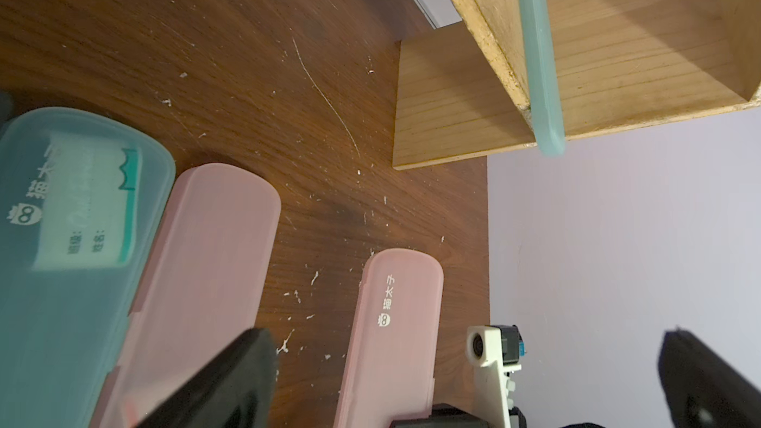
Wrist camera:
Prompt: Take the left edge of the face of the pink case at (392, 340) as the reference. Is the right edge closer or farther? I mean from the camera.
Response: Farther.

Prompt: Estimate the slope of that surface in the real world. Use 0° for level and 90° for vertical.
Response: 17°.

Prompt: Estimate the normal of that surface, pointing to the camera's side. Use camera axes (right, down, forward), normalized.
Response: x=0.60, y=-0.08, z=-0.80

